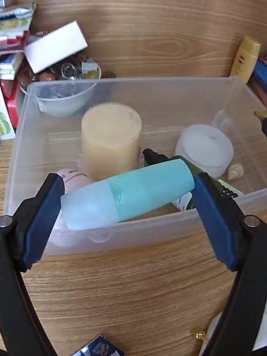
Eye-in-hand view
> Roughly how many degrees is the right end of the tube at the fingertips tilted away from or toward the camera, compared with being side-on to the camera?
away by 7°
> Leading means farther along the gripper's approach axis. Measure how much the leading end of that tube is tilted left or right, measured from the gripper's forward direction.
right by 74°
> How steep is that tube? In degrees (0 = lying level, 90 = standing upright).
7°
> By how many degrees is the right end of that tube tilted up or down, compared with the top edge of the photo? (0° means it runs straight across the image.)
up by 19°
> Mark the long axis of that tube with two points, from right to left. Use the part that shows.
(191,171) and (60,215)
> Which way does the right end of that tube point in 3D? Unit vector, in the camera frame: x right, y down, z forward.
[0.93, -0.32, 0.17]
